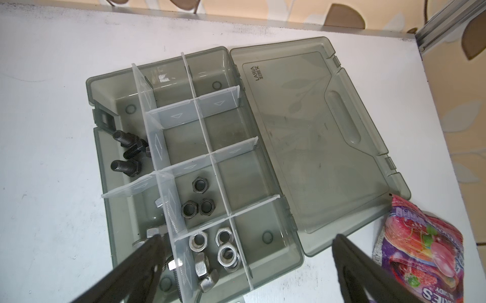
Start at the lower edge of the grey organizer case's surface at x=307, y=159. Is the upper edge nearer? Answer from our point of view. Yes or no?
No
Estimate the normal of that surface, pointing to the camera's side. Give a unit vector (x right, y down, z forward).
[0.06, -0.23, -0.97]
